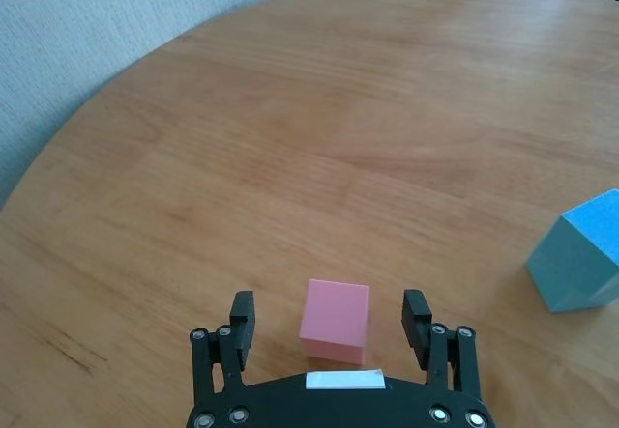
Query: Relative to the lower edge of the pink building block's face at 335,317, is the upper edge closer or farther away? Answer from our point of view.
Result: farther away
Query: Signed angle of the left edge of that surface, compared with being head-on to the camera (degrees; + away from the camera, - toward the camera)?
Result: 4
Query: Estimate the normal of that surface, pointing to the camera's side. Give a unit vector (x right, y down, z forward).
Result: x=-0.12, y=-0.57, z=-0.81
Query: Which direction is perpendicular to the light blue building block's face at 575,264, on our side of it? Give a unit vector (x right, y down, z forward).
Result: x=-0.92, y=0.39, z=-0.09
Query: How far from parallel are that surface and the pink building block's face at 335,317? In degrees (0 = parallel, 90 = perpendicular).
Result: 88 degrees
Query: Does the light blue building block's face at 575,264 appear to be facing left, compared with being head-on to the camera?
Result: yes
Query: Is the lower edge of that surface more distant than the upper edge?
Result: yes
